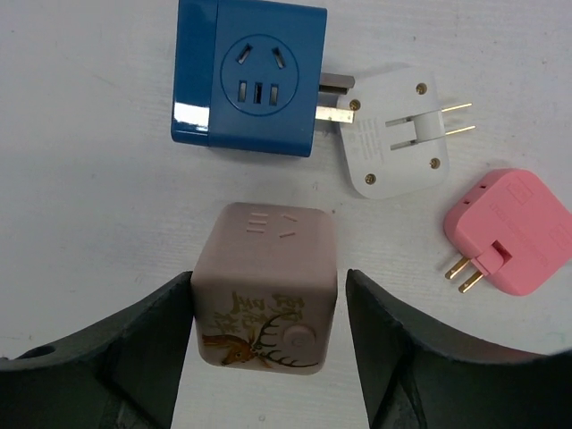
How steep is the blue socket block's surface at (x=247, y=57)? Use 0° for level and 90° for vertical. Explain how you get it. Normal (right, down, forward): (0.00, 0.17, -0.99)
Up: (0.00, 0.15, -0.99)
Result: 1°
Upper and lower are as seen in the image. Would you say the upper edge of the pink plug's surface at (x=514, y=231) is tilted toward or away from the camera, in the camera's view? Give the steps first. Normal (right, down, forward): (-0.02, 0.17, -0.99)
Result: Toward the camera
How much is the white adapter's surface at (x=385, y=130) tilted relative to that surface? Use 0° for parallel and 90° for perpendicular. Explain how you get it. Normal (right, down, forward): (0.01, 0.15, -0.99)
Other normal: (-0.02, 0.17, -0.99)
Result: 2°
